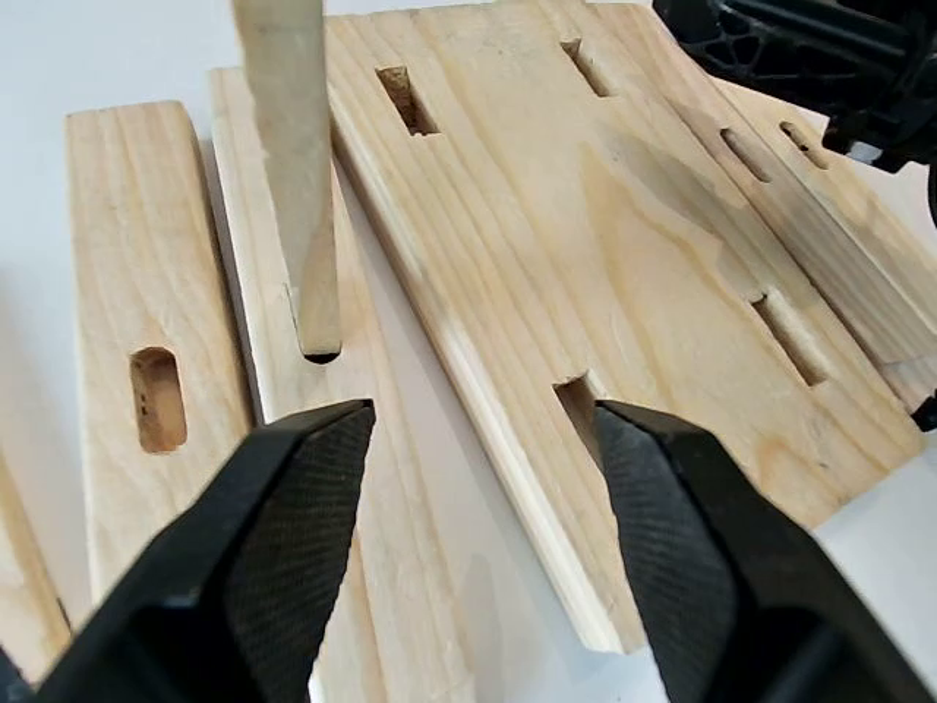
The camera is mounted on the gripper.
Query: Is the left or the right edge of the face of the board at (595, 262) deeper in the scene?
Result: The right edge
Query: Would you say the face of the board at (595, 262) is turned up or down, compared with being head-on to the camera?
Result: Up
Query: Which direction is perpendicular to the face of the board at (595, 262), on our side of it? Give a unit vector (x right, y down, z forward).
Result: x=0.18, y=-0.45, z=-0.88
